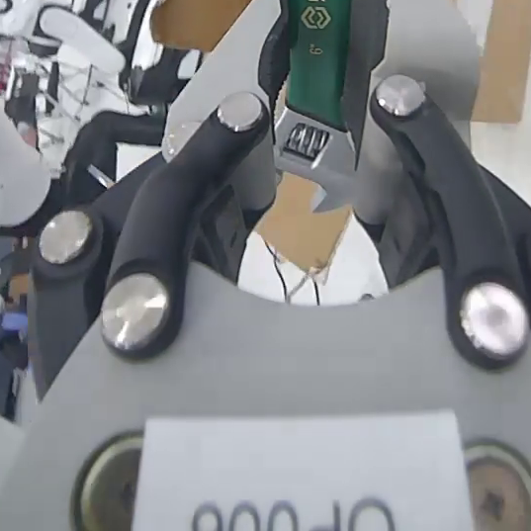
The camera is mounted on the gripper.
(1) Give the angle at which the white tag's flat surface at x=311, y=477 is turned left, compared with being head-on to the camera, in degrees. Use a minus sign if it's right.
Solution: 0
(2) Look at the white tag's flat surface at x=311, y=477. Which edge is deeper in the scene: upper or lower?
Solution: the upper edge
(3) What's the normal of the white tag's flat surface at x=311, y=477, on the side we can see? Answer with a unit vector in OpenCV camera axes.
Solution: [-0.07, -0.48, -0.88]
